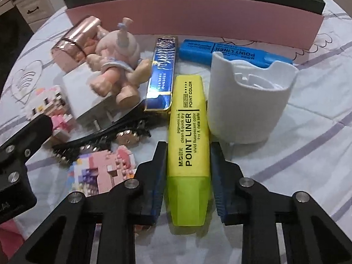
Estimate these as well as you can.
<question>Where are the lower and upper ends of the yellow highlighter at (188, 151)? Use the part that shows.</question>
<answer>(186, 226) and (190, 75)</answer>
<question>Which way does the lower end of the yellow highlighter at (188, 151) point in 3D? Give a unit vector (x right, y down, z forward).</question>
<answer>[-0.06, 0.91, -0.41]</answer>
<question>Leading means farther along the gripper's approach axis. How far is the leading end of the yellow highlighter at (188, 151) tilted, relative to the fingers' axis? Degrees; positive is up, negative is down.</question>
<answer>41</answer>
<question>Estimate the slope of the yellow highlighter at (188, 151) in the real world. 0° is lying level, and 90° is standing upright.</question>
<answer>3 deg.</answer>
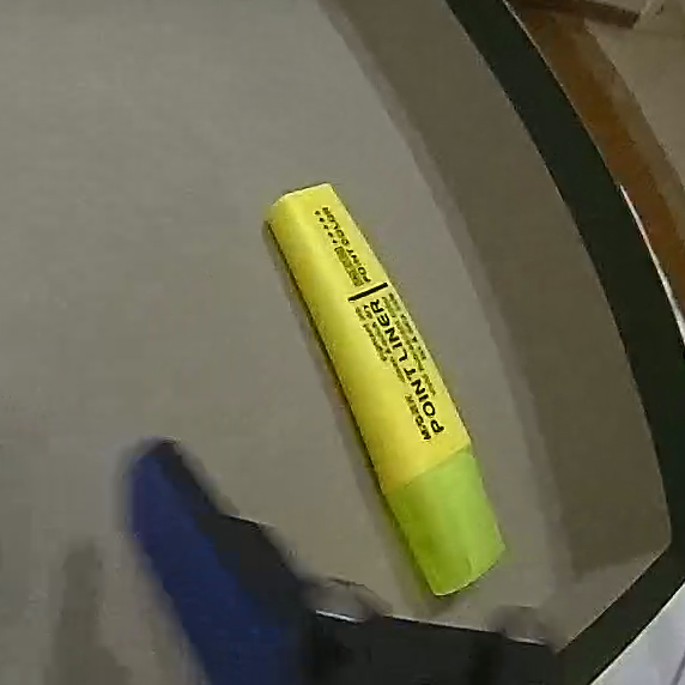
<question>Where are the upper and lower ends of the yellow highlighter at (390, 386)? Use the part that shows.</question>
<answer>(294, 188) and (460, 592)</answer>
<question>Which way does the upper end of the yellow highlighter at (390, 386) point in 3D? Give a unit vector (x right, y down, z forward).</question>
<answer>[-0.44, -0.89, 0.14]</answer>
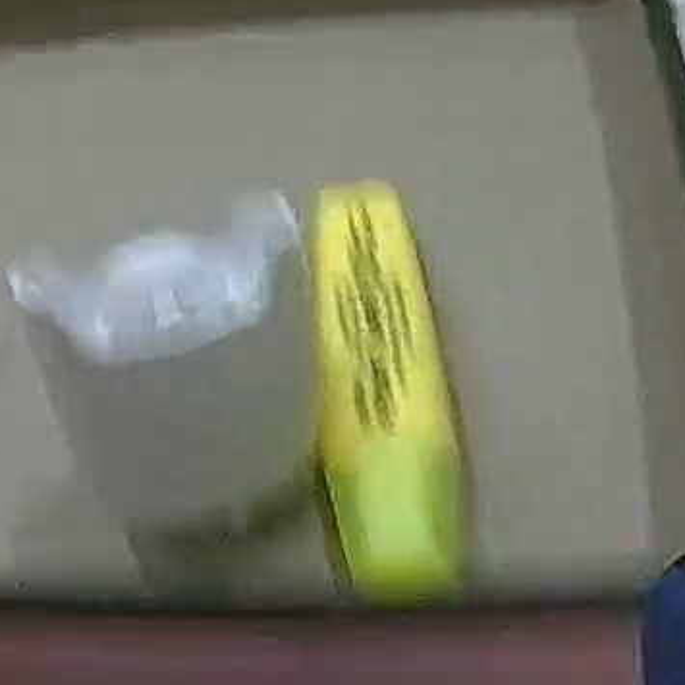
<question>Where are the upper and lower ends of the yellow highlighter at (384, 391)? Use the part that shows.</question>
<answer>(361, 183) and (405, 600)</answer>
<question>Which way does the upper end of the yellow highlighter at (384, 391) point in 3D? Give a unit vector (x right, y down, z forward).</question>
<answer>[-0.06, -0.76, 0.65]</answer>
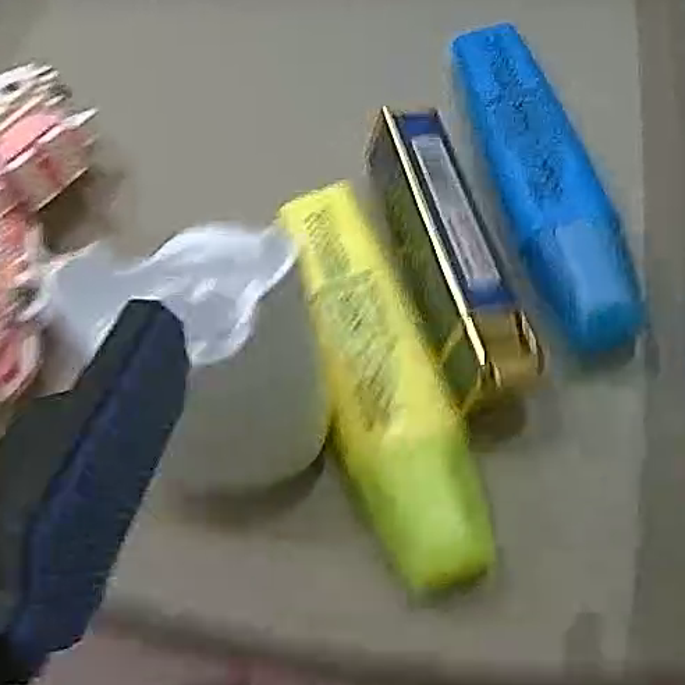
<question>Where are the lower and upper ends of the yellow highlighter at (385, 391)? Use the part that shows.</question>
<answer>(453, 592) and (322, 187)</answer>
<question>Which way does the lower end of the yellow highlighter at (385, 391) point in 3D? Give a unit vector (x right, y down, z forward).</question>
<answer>[0.24, 0.86, -0.45]</answer>
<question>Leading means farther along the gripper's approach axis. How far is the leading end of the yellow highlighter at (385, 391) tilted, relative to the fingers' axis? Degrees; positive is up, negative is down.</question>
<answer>32</answer>
